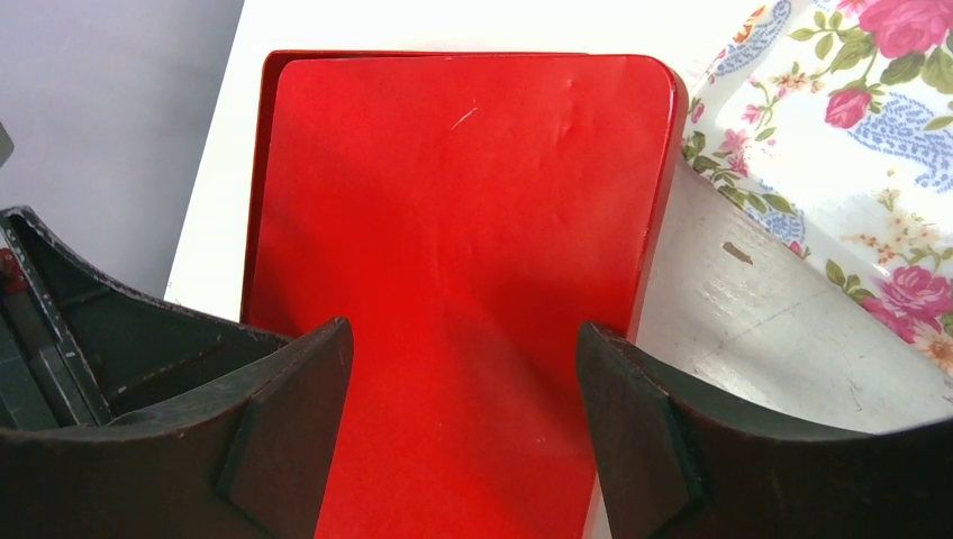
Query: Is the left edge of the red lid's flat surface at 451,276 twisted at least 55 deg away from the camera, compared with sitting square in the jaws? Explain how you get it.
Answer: Normal (right, down, forward): [-0.57, 0.06, -0.82]
Line between the fingertips: [1.00, 0.00, 0.01]
Result: no
